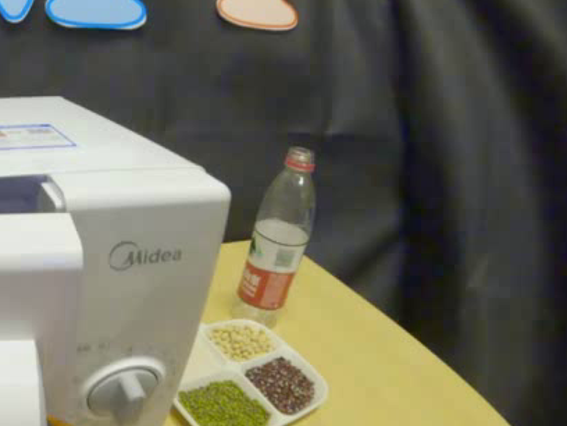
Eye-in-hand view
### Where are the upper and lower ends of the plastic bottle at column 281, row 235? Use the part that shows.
column 301, row 147 and column 251, row 321

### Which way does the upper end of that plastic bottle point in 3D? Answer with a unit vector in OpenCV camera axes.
(0.25, -0.96, -0.14)

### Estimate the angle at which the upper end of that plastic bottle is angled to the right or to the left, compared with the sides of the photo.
To the right by 16°.

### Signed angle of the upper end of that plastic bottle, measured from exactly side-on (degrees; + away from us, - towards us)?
-11

